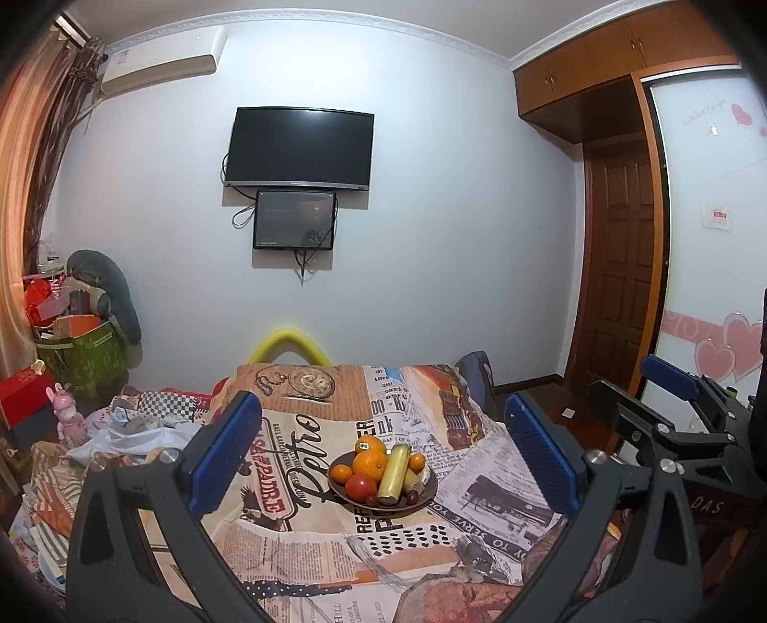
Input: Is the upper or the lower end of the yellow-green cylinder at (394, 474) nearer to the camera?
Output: lower
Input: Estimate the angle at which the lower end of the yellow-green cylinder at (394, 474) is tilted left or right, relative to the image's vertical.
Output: left by 16 degrees
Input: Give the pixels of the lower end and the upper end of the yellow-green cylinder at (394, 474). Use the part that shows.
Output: (385, 506) and (403, 442)
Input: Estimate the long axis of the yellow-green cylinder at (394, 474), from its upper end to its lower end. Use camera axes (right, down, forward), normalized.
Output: (-0.26, 0.56, -0.79)
